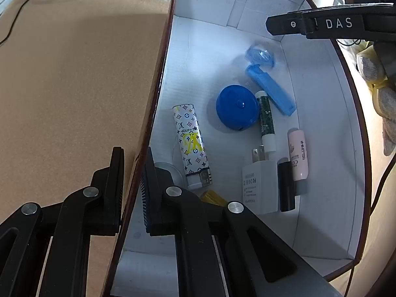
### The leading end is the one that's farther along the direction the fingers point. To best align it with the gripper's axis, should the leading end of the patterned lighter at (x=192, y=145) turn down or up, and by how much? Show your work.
Ends: upper (x=180, y=104); lower (x=201, y=187)
Axis, lower to upper (right, down, forward): [-0.25, -0.95, 0.20]
Fingers: [-0.31, -0.48, 0.82]
Result: Turn it 45° down

